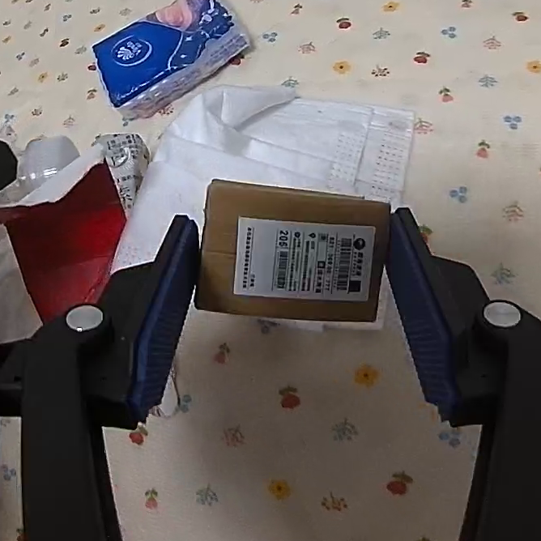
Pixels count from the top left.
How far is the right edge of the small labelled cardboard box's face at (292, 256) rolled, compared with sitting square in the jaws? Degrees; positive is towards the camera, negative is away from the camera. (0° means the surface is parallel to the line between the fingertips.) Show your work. Normal (right, down, forward): (0.14, 0.09, -0.99)
Line between the fingertips: (1.00, 0.01, -0.03)
Result: -10
